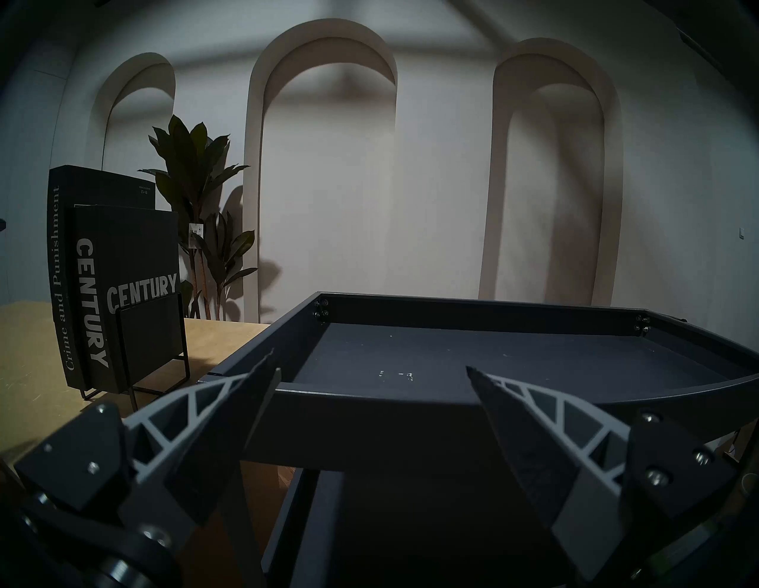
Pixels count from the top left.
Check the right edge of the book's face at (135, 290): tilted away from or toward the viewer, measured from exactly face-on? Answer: Away
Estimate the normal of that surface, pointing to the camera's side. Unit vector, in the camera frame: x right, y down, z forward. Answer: (1.00, 0.06, 0.05)
